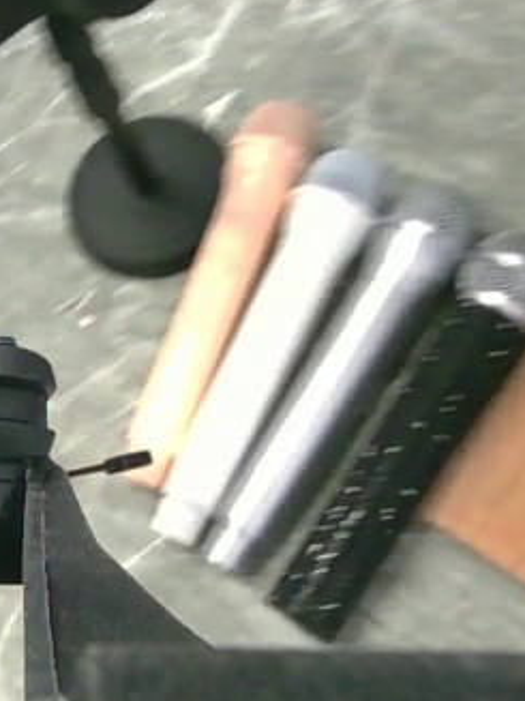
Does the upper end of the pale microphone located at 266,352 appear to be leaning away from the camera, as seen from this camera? yes
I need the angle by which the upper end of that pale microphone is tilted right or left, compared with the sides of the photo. right by 26 deg
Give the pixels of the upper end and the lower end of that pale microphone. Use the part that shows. 362,152 and 173,542
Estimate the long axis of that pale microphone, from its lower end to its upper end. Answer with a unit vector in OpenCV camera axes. (0.42, -0.89, 0.18)
